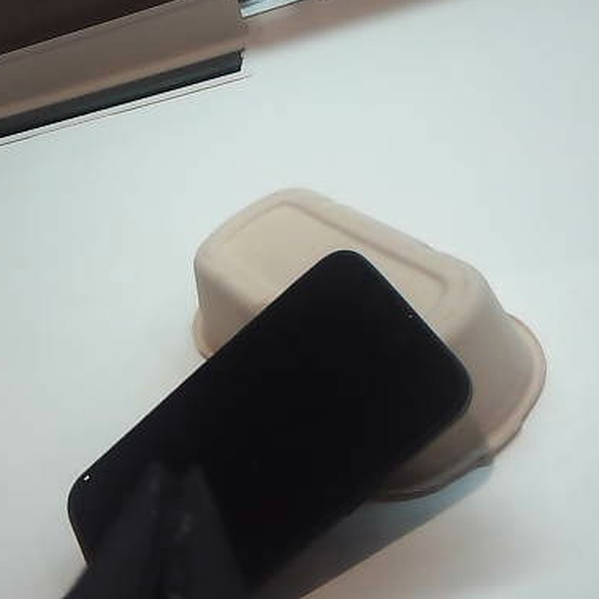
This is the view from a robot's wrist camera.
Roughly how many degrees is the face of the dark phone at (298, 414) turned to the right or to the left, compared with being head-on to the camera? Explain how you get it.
Normal (right, down, forward): [-0.37, -0.30, -0.88]
Result: 22 degrees to the left.
